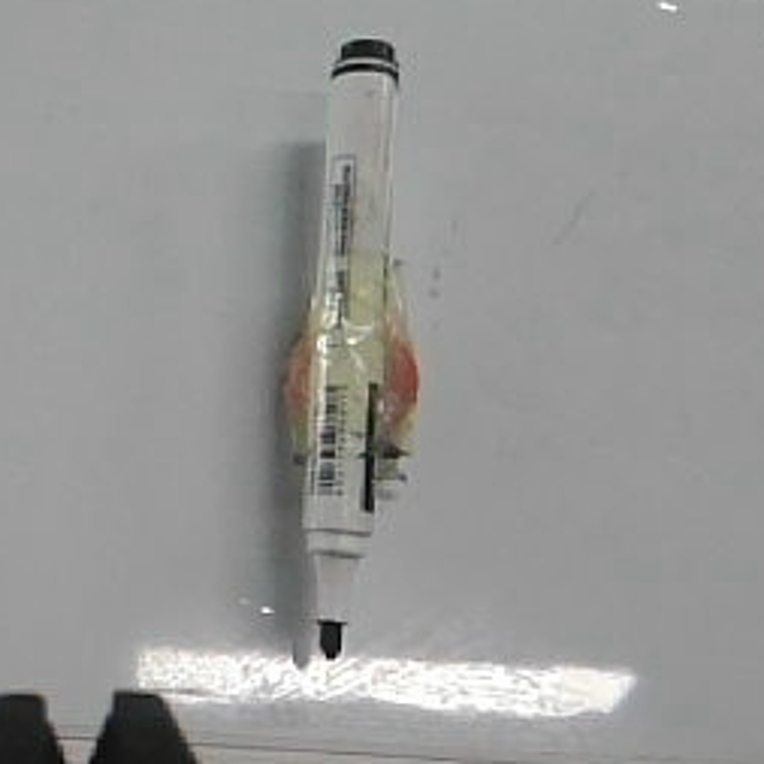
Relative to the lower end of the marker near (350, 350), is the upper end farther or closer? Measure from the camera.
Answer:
Farther
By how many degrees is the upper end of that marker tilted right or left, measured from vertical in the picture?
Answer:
3 deg right
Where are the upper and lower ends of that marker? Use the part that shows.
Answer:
(366, 40) and (335, 657)
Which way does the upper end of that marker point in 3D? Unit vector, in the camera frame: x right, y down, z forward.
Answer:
[0.05, -0.98, 0.18]
